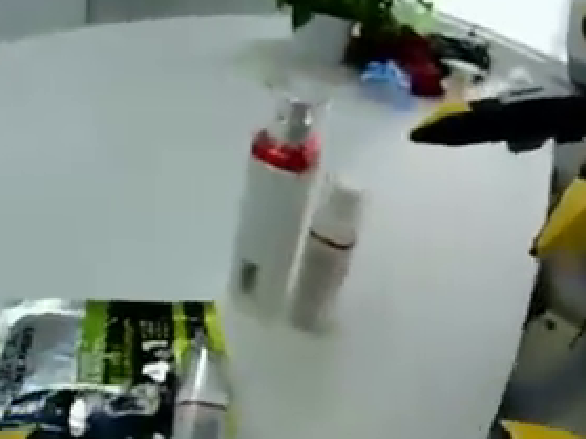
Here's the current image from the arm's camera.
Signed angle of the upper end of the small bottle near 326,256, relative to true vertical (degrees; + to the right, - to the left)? -2
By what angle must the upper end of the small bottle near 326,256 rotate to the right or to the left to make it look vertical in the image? turn it to the left by 16 degrees
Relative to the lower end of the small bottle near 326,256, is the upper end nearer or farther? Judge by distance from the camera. nearer
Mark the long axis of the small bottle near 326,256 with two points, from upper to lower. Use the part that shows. 347,182 and 304,329
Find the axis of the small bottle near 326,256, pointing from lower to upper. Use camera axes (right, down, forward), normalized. (0.18, -0.82, -0.54)
